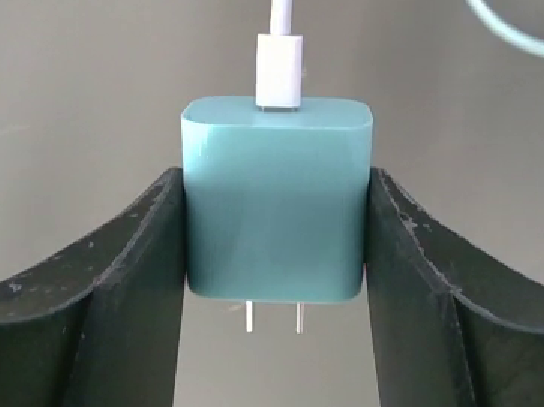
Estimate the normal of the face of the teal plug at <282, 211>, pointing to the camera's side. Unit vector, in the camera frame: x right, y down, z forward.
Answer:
(-0.05, 0.35, -0.93)
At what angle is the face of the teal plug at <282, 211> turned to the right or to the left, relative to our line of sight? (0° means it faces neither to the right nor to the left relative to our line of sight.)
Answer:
to the left by 2 deg
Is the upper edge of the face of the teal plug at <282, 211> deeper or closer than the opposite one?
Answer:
closer
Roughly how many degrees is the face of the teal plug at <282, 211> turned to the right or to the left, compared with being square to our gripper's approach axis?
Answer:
to the left by 2 deg
